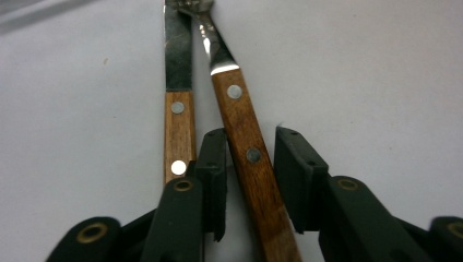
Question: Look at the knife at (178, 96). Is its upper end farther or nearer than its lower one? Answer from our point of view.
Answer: Farther

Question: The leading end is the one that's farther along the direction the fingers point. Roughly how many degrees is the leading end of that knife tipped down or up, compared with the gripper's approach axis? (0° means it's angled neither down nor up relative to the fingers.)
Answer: 49° up

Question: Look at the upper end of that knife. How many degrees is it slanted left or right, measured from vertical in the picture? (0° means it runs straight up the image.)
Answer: 1° left

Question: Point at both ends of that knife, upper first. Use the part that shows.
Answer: (176, 1) and (180, 182)

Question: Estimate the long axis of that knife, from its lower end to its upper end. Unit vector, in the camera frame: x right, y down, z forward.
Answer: [-0.11, -0.91, 0.40]

